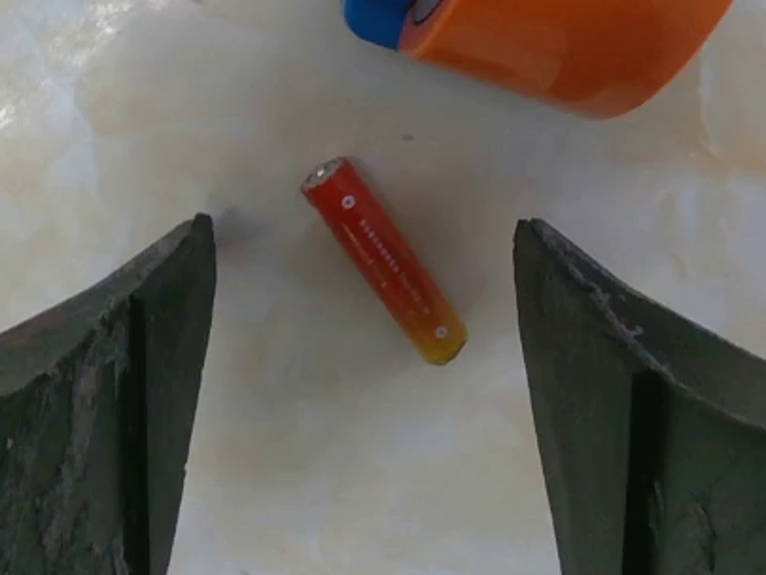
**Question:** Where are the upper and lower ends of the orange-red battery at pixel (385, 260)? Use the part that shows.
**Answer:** (319, 166) and (454, 356)

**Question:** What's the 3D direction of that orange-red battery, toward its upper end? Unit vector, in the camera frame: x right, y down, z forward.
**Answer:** [-0.55, -0.76, -0.35]

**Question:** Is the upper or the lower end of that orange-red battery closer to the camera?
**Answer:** upper

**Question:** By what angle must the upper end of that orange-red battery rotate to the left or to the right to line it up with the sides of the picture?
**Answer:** turn it right by 35 deg

